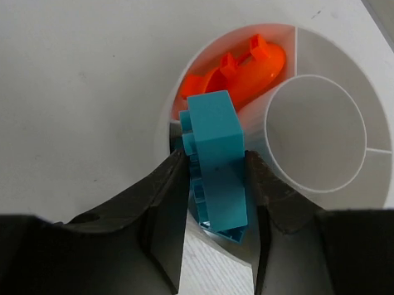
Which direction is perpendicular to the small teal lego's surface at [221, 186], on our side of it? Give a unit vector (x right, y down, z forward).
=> (0.10, 0.60, -0.79)
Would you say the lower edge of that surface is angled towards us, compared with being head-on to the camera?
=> No.
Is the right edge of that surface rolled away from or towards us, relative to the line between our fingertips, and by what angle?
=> 10 degrees away from us.
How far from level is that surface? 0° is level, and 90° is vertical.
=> 45 degrees.
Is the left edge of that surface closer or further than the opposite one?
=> Closer.
